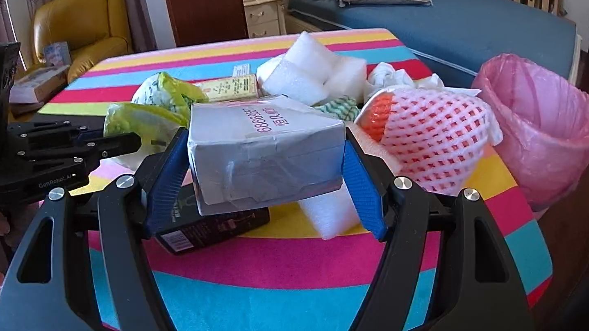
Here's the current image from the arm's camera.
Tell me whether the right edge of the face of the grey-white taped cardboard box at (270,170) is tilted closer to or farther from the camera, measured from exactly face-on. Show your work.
Normal (right, down, forward): x=0.33, y=0.50, z=-0.80
Result: farther
